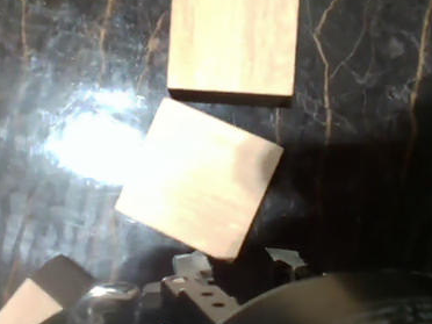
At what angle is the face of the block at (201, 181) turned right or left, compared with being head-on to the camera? 2 deg right
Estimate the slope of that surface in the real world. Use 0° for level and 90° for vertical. 1 deg
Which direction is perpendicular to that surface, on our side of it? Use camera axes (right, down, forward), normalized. x=0.06, y=-0.02, z=-1.00
